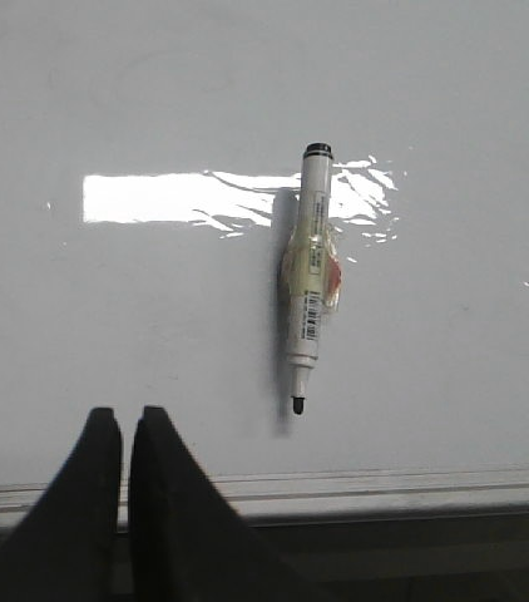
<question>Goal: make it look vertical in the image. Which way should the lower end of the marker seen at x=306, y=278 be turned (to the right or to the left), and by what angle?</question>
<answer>turn it to the right by 5 deg</answer>
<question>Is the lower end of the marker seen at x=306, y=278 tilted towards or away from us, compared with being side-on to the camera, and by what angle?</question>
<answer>towards us by 20 deg</answer>
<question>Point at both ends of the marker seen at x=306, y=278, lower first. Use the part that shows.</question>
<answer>x=296, y=413 and x=318, y=143</answer>
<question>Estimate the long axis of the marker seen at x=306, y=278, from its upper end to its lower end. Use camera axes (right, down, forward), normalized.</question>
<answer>x=-0.10, y=0.95, z=-0.29</answer>
